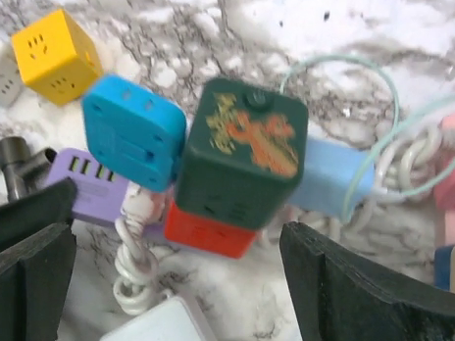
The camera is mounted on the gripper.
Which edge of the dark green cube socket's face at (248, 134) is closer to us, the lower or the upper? The lower edge
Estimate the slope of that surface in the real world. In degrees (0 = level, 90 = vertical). 22°
